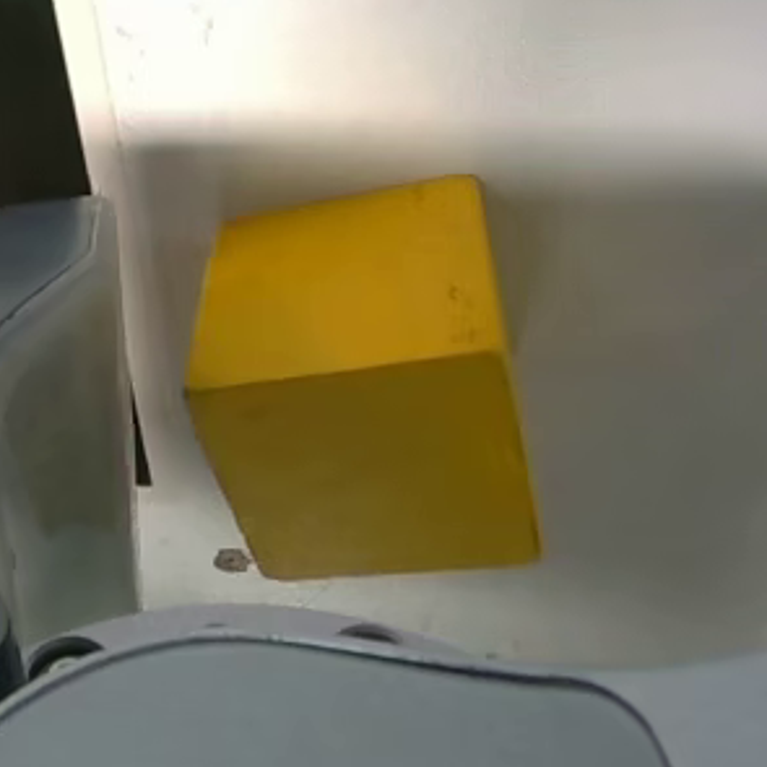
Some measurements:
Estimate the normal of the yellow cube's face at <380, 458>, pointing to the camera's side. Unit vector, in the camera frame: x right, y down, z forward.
x=0.00, y=0.67, z=-0.74
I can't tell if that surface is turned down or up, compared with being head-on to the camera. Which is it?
down
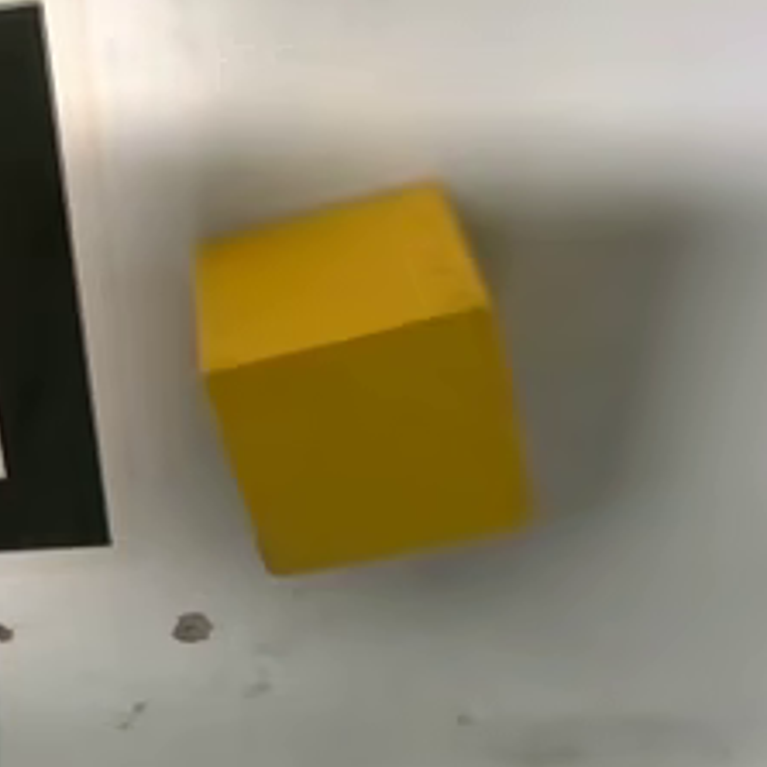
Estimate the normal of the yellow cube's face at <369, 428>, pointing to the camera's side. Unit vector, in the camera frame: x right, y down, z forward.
x=0.14, y=0.53, z=-0.84
